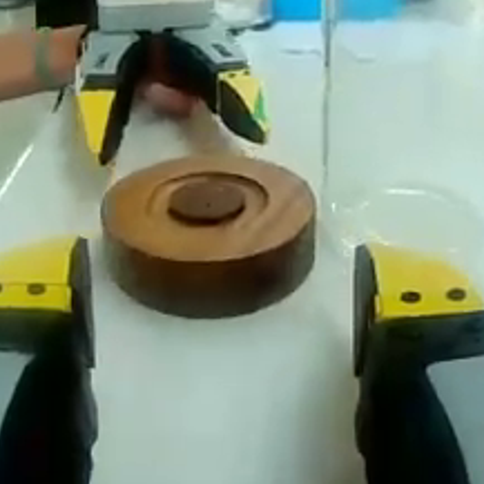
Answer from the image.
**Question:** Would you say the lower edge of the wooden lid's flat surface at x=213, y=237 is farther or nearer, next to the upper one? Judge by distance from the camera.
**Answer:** Nearer.

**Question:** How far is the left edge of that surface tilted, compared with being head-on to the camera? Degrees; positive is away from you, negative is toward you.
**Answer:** 6

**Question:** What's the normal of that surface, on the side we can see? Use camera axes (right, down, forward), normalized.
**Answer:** [-0.05, -0.71, -0.70]

